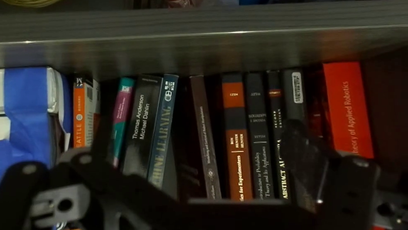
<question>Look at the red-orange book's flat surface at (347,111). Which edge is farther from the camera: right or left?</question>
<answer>right</answer>
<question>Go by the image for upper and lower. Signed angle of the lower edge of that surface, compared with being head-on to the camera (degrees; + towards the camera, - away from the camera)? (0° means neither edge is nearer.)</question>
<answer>5</answer>
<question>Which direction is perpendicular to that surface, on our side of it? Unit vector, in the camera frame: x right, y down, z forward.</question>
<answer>[0.17, -0.06, -0.98]</answer>
